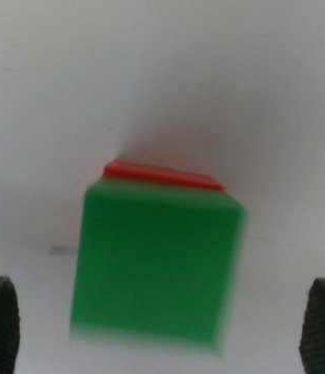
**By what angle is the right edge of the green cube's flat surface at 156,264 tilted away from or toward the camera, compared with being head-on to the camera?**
away by 2 deg

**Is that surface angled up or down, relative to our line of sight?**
down

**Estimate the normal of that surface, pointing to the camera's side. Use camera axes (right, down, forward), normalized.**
[0.05, 0.19, -0.98]

